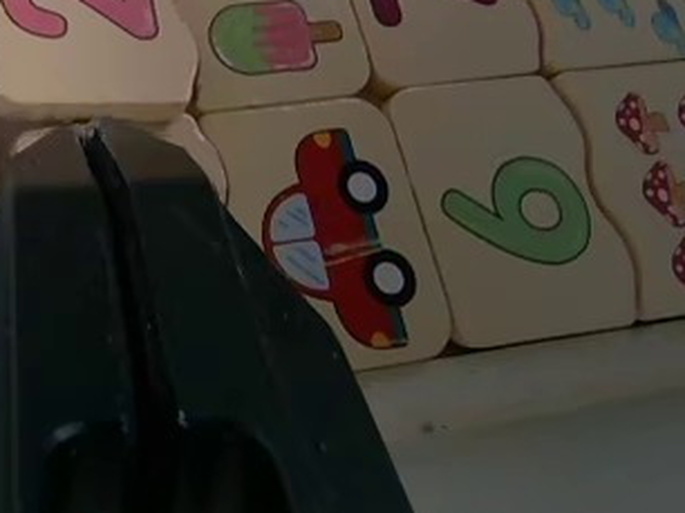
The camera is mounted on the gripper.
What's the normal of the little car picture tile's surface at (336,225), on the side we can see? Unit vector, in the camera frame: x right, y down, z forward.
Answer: (0.43, -0.18, -0.88)
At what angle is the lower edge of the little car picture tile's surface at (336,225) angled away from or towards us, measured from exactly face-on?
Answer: 13° towards us
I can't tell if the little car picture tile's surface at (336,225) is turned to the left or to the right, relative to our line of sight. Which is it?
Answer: to the right
